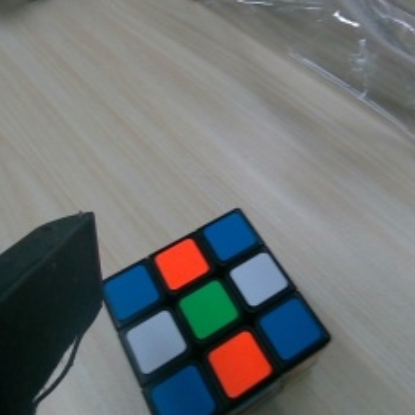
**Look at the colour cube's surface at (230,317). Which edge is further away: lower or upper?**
upper

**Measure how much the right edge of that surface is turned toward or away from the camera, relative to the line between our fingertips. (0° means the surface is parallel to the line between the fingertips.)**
toward by 4°

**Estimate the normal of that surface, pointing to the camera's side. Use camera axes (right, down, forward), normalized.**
x=-0.15, y=-0.51, z=-0.85

